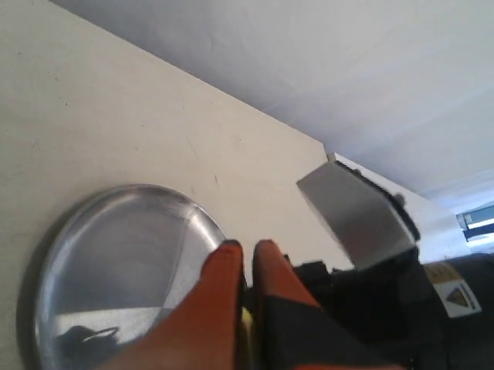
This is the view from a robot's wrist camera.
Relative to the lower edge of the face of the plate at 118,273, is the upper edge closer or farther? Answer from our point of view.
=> farther
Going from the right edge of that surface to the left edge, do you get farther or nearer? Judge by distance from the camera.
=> nearer
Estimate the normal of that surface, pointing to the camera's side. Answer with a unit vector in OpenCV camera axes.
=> [0.77, -0.33, -0.55]
